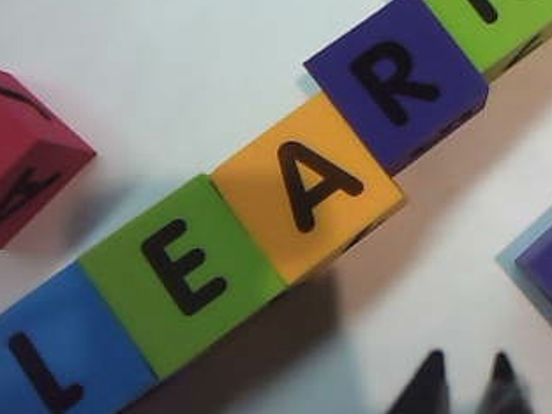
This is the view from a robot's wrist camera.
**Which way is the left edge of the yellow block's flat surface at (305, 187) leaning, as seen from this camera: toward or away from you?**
Away from me.

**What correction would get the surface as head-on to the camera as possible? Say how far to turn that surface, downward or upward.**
Turn it 2 deg downward.

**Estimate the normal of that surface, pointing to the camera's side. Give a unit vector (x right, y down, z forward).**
x=-0.18, y=-0.02, z=-0.98

